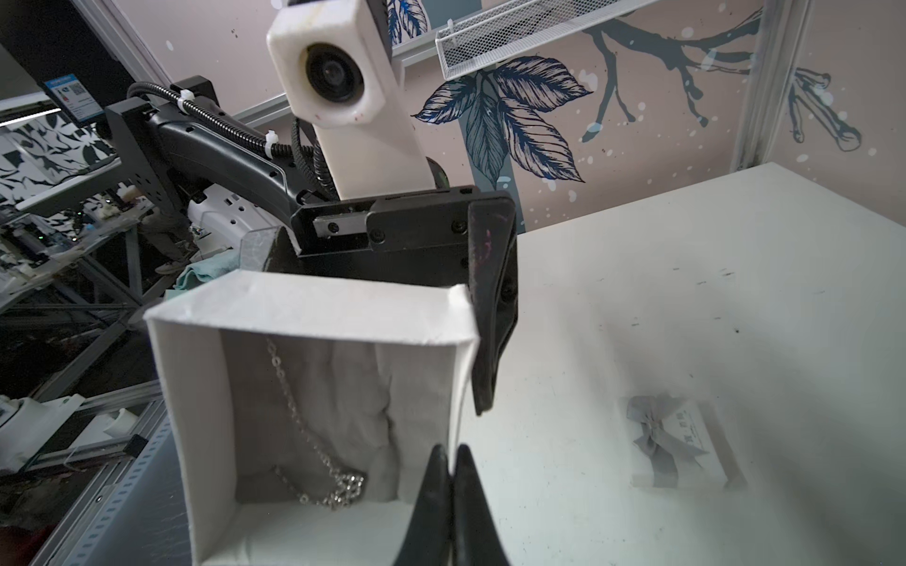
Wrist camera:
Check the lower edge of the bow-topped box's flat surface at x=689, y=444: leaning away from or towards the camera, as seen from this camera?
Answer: Towards.
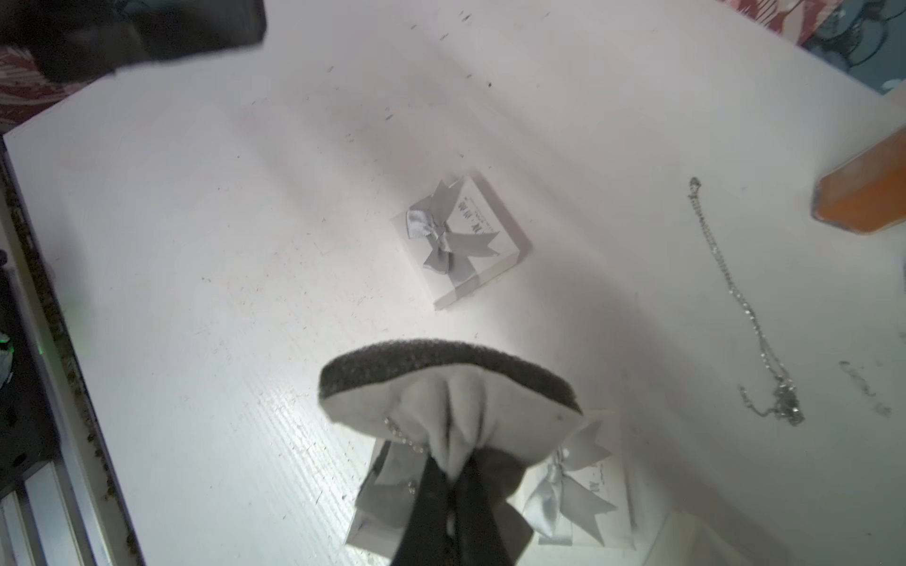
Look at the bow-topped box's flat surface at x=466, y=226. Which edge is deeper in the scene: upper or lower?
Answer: Upper.
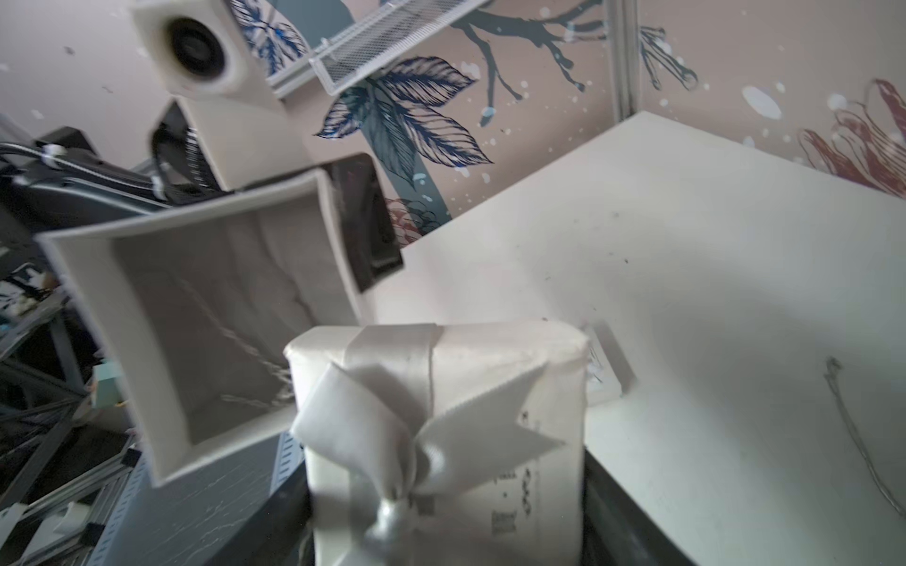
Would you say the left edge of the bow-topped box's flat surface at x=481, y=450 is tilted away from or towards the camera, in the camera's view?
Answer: Towards.
